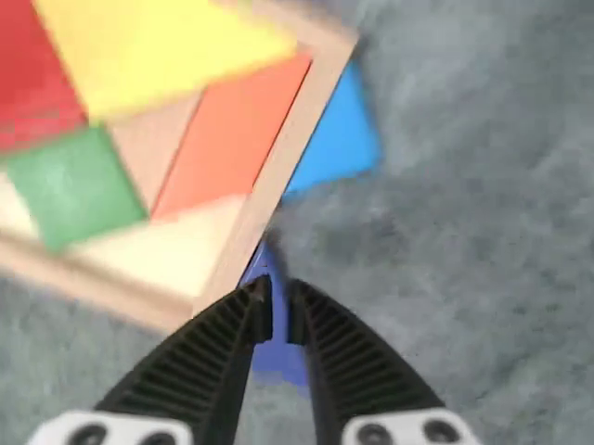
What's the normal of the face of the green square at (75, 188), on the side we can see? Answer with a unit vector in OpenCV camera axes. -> (0.01, 0.30, -0.95)
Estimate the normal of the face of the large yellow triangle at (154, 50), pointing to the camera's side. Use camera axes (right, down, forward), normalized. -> (0.03, 0.27, -0.96)
